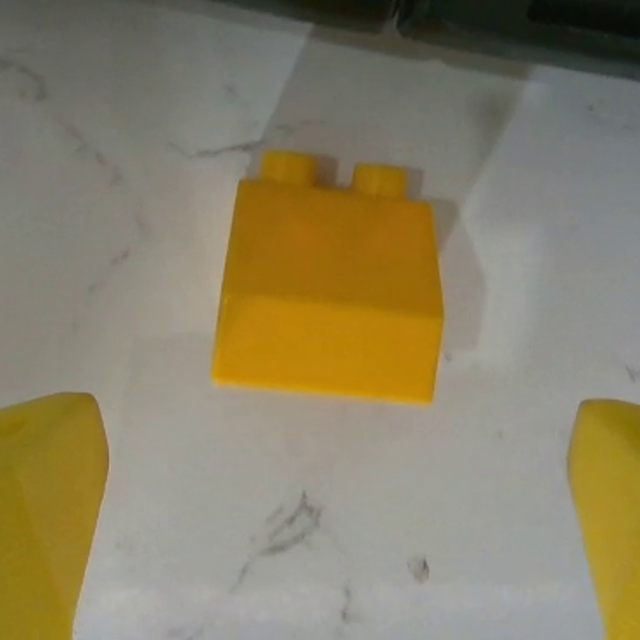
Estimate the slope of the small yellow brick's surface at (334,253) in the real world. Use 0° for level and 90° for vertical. 45°
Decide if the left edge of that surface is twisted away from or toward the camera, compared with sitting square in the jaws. Toward the camera
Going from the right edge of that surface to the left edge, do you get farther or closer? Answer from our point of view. Closer
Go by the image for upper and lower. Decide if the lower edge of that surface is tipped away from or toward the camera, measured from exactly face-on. Toward the camera
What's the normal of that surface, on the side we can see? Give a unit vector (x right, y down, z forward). x=0.15, y=-0.55, z=-0.82
